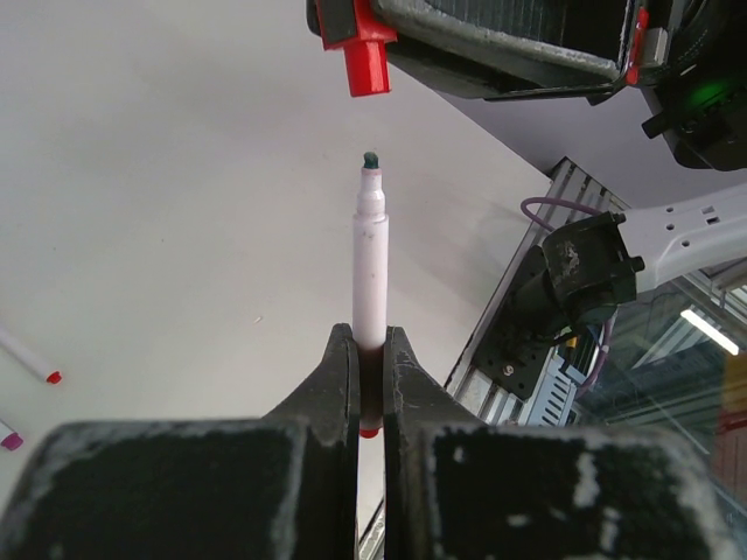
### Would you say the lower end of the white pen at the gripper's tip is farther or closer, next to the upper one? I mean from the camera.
Farther

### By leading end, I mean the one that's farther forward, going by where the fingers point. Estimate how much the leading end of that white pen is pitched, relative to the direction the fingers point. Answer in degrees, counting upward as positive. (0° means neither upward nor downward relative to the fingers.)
61

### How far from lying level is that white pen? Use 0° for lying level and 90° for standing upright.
47 degrees

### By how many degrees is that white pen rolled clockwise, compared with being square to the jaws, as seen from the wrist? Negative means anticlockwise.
1

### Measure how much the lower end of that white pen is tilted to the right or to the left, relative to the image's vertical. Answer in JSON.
{"direction": "none", "degrees": 0}

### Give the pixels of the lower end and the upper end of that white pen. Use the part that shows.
[370, 436] and [372, 152]

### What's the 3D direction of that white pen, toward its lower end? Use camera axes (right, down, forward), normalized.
(-0.01, 0.93, 0.36)

